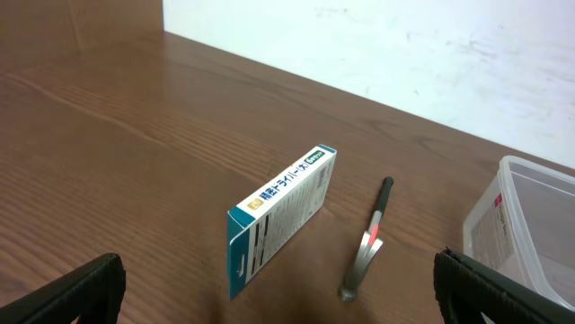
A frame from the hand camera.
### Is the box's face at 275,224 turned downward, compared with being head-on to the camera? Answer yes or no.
Yes.

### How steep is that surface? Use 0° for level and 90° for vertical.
86°.

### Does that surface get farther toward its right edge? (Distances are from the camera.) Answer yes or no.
Yes.

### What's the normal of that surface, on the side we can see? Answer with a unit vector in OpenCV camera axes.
(0.80, 0.42, -0.42)

